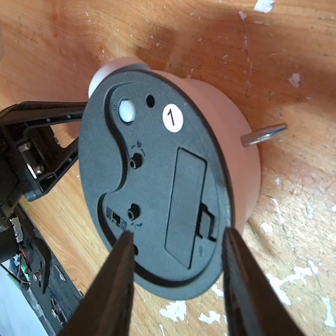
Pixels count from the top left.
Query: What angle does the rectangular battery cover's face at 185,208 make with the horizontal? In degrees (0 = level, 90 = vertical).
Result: 2°.
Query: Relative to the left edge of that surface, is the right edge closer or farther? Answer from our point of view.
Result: Closer.
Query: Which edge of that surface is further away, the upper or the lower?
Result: Lower.
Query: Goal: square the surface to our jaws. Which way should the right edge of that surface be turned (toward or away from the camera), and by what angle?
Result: Turn it away from the camera by 37°.
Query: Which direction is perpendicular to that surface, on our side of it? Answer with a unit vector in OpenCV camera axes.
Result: x=-0.65, y=0.26, z=-0.72
